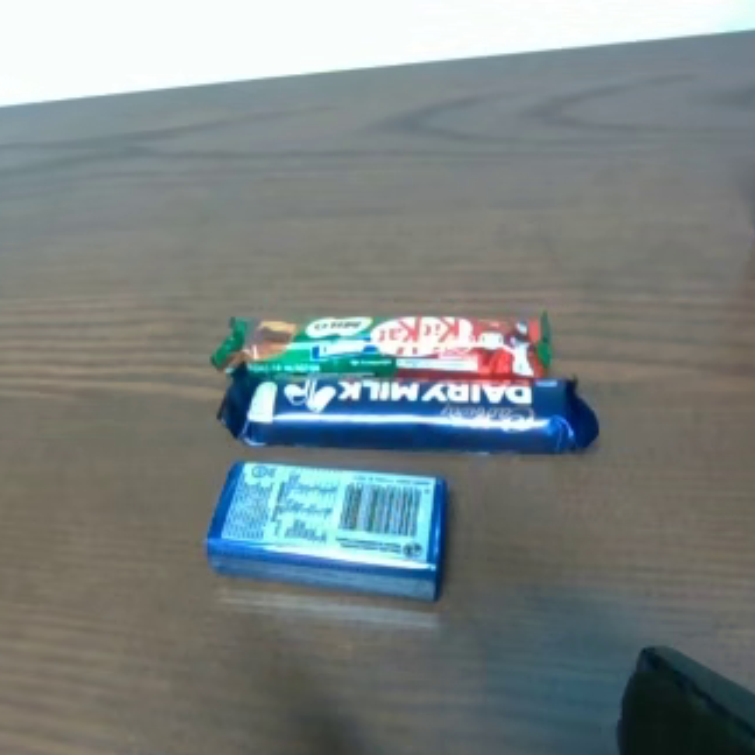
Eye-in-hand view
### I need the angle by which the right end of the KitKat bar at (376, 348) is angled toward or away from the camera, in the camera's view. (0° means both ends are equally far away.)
8° toward

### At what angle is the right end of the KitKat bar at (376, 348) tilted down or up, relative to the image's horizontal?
1° down

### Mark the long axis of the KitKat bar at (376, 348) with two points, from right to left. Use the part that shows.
(549, 353) and (213, 344)

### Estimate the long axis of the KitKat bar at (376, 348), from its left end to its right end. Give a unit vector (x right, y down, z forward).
x=0.99, y=0.04, z=-0.13

